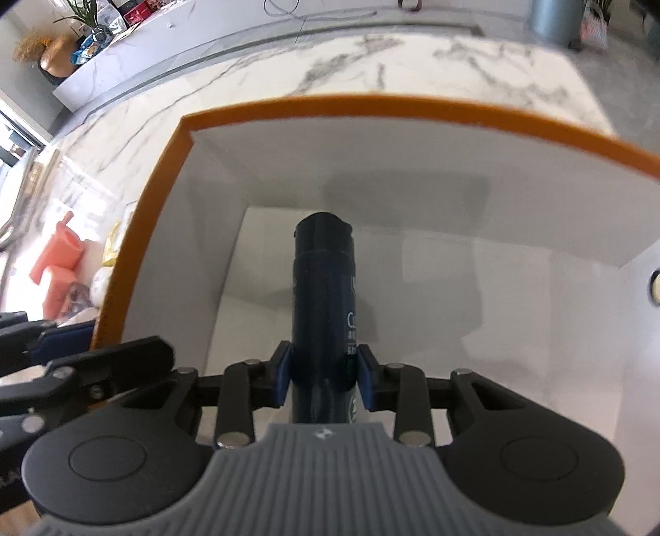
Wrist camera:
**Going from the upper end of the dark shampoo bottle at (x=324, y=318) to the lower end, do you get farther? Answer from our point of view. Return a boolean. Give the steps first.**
Ends: lower (x=325, y=423); upper (x=323, y=212)
Axis, upper to lower (right, down, forward): [0.02, 0.90, -0.44]
Result: False

